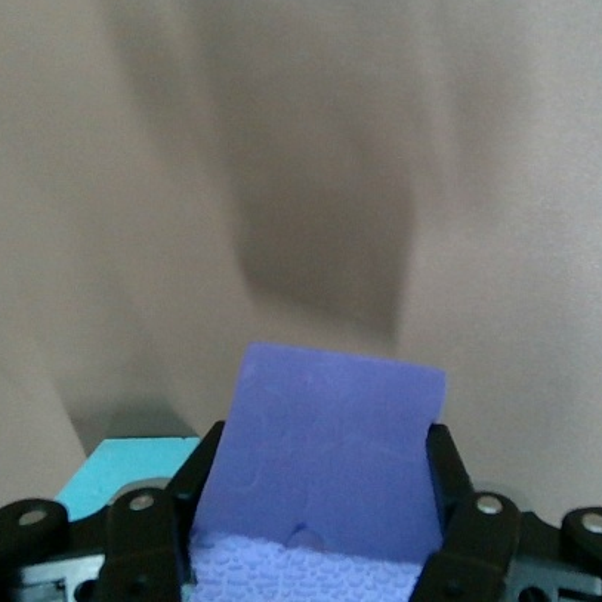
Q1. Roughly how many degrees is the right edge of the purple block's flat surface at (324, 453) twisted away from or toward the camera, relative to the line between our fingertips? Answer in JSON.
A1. {"direction": "away", "degrees": 9}

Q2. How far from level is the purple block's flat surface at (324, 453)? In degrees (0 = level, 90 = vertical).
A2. 82°

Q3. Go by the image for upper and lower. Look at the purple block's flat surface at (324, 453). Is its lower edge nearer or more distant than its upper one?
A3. Nearer

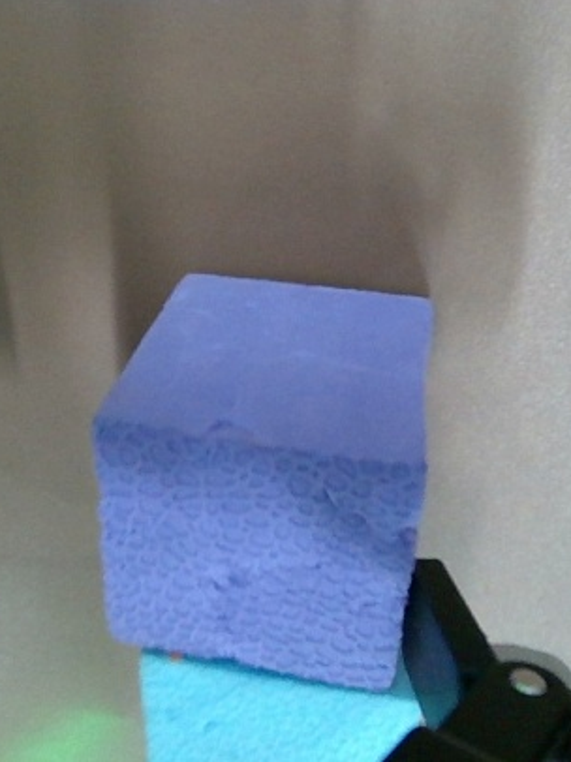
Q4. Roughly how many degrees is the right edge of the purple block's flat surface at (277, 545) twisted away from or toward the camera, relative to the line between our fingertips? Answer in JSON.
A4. {"direction": "toward", "degrees": 12}

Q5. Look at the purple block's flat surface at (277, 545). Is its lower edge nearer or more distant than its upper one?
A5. More distant

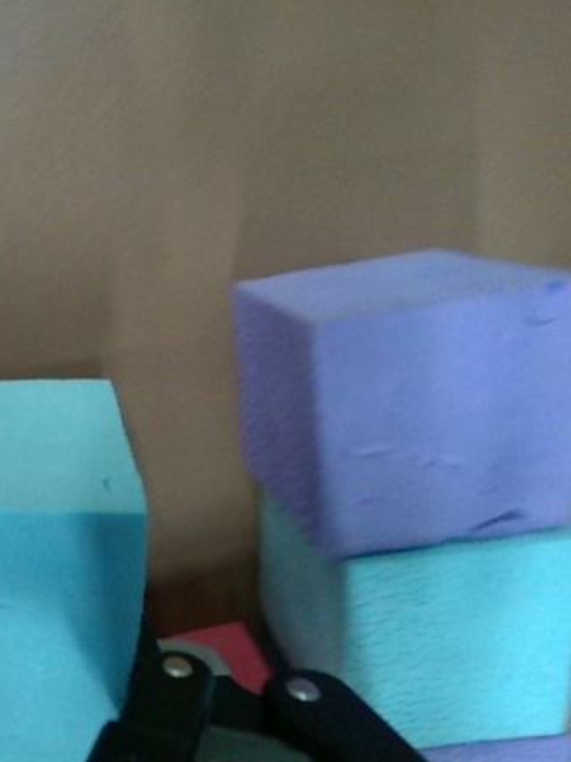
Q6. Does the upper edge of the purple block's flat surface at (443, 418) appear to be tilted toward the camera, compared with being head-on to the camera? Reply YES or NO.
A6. YES

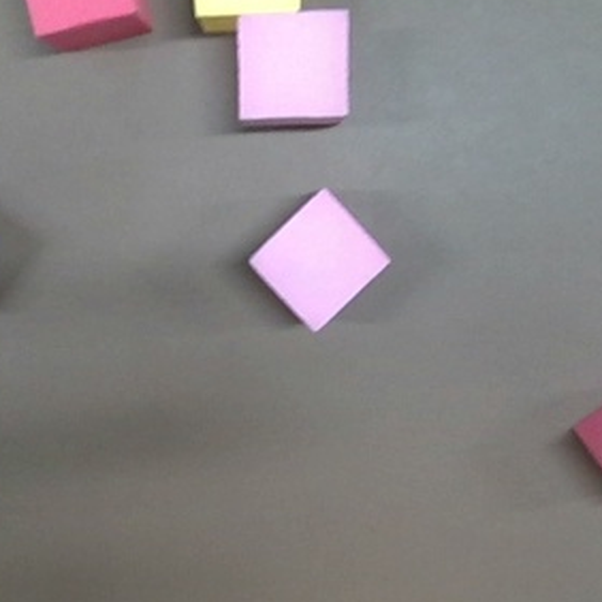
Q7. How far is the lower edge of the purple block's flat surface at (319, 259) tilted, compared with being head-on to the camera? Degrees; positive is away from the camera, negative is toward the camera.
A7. 3

